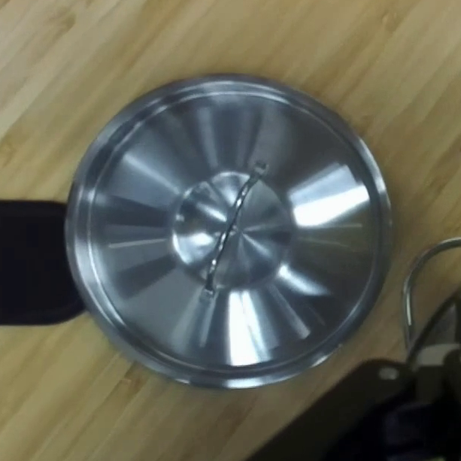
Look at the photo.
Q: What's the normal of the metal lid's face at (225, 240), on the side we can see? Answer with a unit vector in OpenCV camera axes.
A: [-0.23, -0.06, -0.97]
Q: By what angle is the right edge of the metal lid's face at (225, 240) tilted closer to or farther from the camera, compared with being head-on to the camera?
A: 14° closer
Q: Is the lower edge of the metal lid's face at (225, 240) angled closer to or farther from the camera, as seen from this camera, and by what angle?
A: 3° closer
